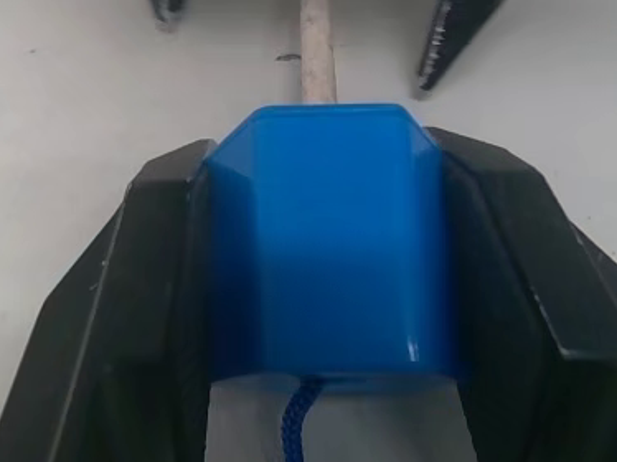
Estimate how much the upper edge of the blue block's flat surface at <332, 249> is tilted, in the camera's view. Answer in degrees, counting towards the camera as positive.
-15
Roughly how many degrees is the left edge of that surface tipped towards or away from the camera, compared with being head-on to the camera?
1 degree away from the camera
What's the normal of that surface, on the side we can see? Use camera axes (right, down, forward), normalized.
[-0.06, -0.29, -0.96]
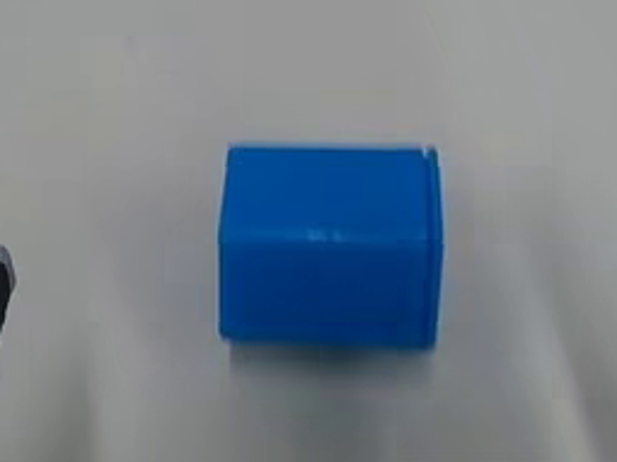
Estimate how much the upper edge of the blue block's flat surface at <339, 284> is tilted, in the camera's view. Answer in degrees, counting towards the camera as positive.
40
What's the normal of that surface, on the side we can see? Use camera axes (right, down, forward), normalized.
[-0.06, 0.60, -0.80]
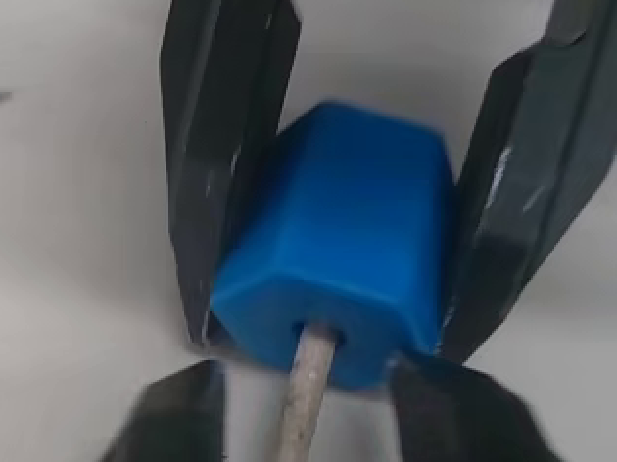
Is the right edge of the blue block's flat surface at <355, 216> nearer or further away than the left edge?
further away
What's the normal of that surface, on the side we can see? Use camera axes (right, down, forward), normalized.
[0.14, -0.65, -0.75]
